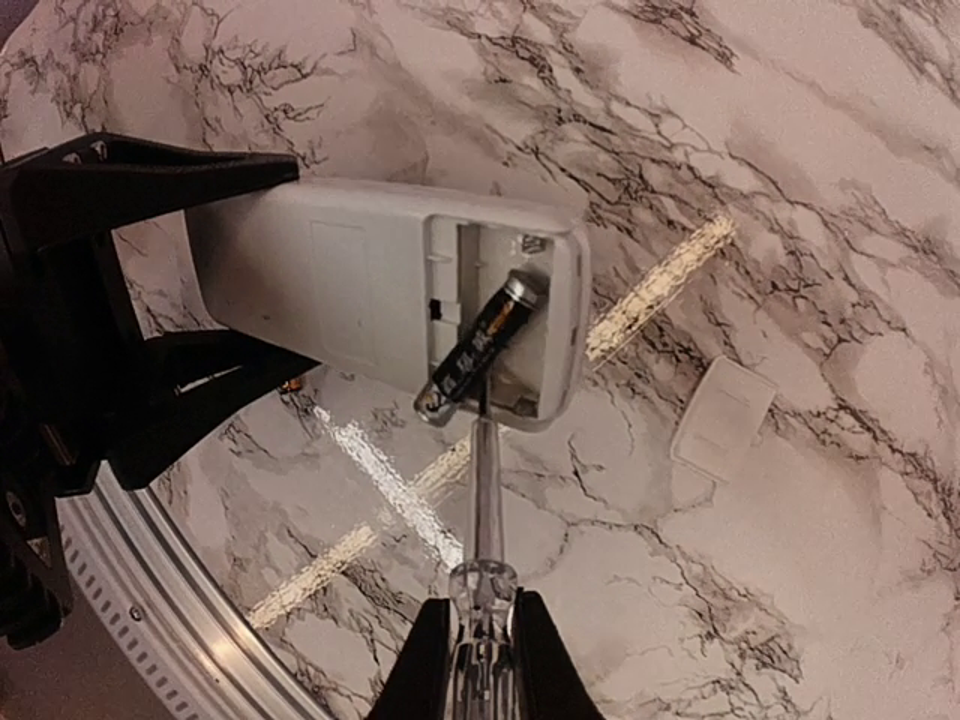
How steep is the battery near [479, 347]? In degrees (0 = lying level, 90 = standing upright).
23 degrees
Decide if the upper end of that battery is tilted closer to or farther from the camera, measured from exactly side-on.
Closer
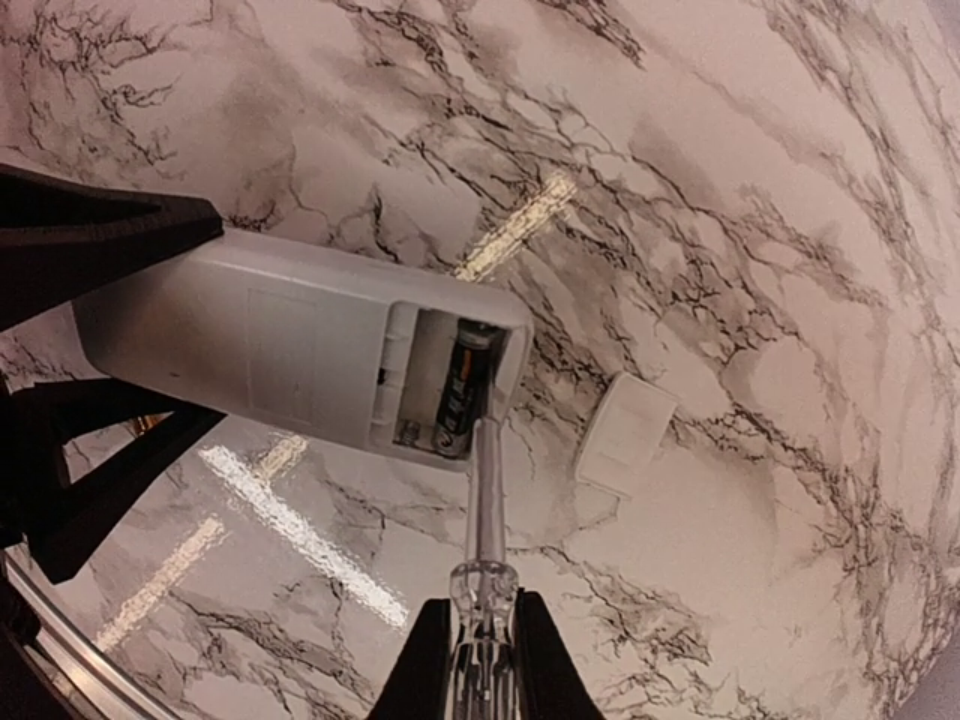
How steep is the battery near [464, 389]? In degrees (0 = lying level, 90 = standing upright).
31 degrees
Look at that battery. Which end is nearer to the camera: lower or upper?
Upper
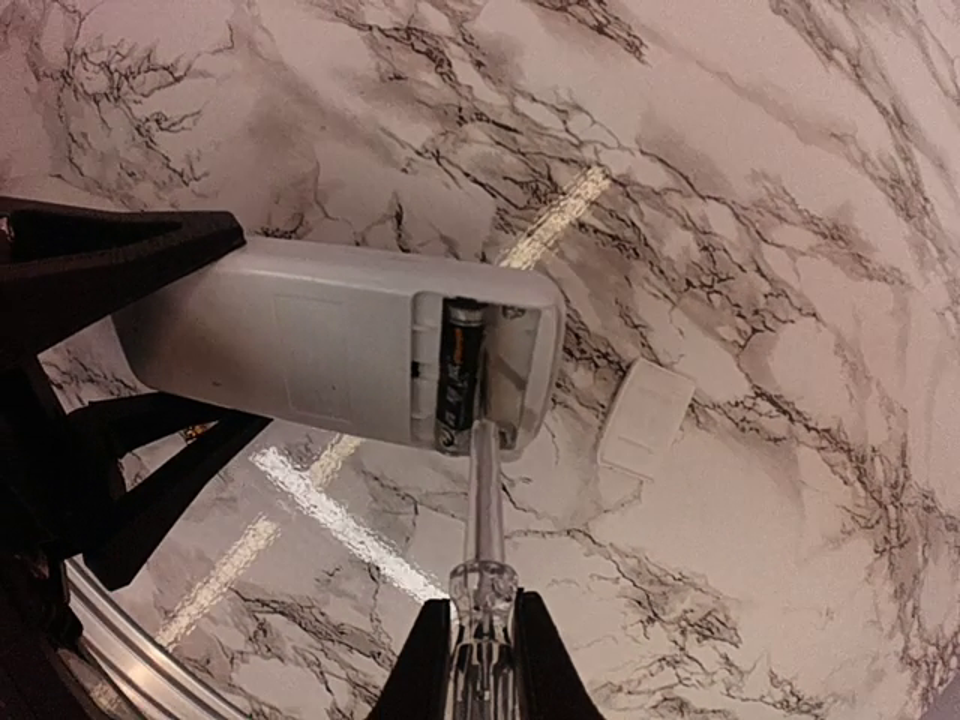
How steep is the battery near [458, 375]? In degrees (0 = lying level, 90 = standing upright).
30 degrees
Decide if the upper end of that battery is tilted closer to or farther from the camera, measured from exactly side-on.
Closer
